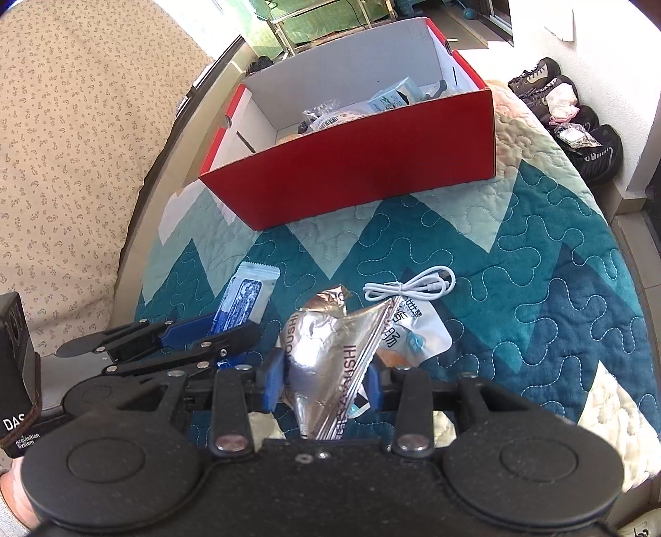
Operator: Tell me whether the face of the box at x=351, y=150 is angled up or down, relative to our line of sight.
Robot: Down.
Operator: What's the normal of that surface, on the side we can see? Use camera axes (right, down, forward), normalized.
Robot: (0.00, 0.90, -0.43)
